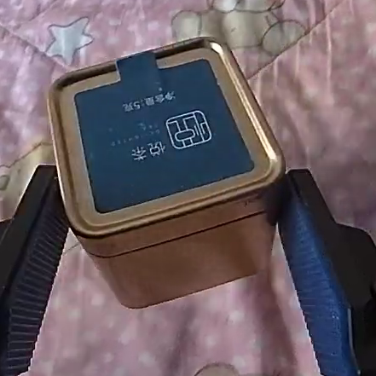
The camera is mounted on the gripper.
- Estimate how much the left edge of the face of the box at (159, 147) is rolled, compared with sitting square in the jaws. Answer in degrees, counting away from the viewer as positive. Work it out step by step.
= Normal (right, down, forward): (-0.12, -0.46, -0.88)
Line between the fingertips: (1.00, 0.00, 0.04)
Result: 9
